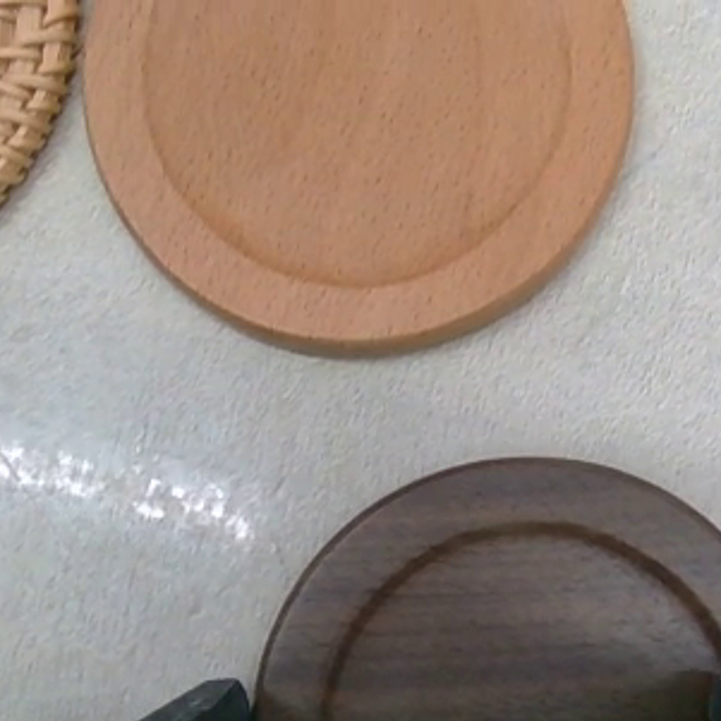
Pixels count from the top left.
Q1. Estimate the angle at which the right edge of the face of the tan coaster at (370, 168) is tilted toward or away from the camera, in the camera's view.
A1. 6 deg toward.

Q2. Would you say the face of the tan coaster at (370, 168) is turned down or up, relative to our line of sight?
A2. Up.

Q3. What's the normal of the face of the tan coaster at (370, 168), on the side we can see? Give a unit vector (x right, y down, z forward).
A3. x=-0.12, y=-0.27, z=-0.96

